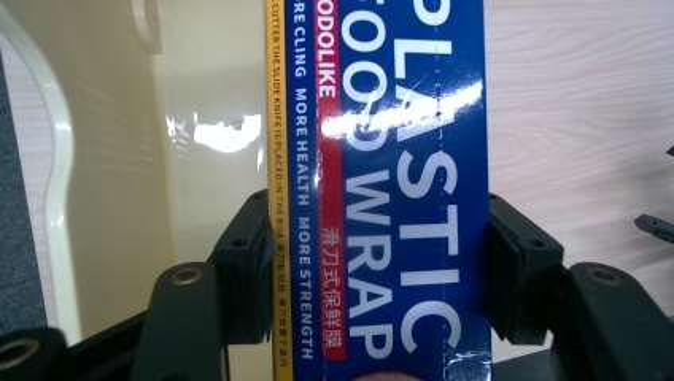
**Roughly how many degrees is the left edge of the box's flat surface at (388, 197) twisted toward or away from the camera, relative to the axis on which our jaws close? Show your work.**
Normal (right, down, forward): (0.09, -0.01, -1.00)
Line between the fingertips: (1.00, 0.00, 0.00)
Result: 5 deg toward the camera

